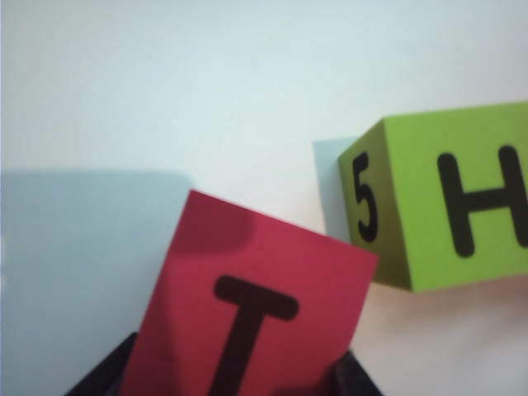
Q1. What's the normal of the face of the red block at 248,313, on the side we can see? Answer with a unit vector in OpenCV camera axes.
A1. [0.09, -0.07, -0.99]

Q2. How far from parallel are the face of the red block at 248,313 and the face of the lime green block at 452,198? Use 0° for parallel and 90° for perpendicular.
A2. 4 degrees

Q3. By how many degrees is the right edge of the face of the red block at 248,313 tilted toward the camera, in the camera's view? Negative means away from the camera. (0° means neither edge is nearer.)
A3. -3

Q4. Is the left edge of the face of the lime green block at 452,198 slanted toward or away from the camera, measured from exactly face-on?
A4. Toward

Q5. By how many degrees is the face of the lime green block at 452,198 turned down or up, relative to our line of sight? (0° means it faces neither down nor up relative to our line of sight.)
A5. 9 degrees up

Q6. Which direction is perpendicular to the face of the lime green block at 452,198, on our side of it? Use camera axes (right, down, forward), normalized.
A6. [0.07, -0.14, -0.99]

